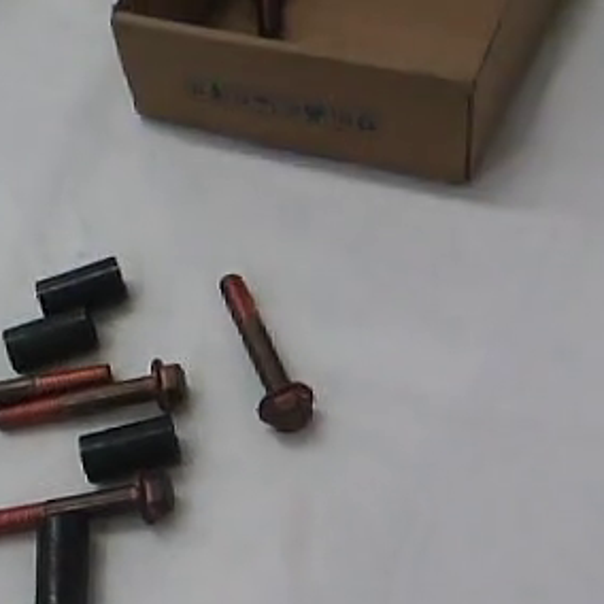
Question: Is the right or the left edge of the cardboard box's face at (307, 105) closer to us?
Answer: right

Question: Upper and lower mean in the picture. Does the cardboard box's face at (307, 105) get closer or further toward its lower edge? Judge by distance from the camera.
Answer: further

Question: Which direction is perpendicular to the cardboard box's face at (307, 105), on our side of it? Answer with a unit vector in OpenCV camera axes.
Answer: (-0.42, 0.71, -0.56)

